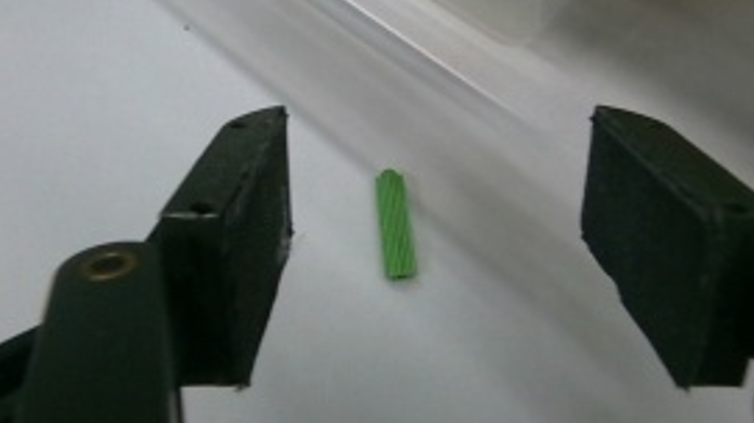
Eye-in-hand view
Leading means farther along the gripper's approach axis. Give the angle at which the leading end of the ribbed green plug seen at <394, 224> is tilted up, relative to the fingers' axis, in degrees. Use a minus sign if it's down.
44

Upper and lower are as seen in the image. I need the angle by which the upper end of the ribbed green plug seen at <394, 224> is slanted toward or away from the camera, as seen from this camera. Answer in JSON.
{"direction": "away", "degrees": 17}

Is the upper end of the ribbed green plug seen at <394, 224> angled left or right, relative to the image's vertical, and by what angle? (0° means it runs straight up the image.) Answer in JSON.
{"direction": "left", "degrees": 7}

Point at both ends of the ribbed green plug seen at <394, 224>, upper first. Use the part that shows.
<387, 170> and <402, 280>

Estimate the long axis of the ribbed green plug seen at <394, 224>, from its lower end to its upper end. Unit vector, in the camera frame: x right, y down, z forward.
(-0.11, -0.94, 0.32)

